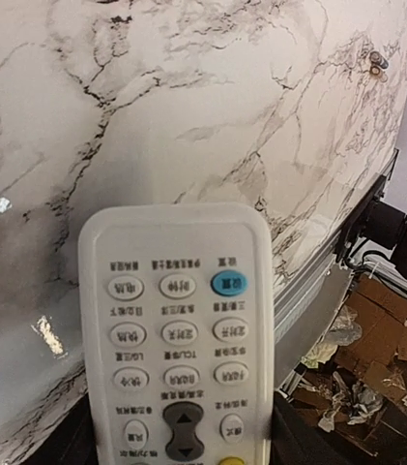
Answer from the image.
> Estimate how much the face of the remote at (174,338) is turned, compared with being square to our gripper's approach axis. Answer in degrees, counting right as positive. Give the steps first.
Normal (right, down, forward): (0.15, -0.12, -0.98)
Fingers: (-0.06, -0.39, 0.92)
Result: 6
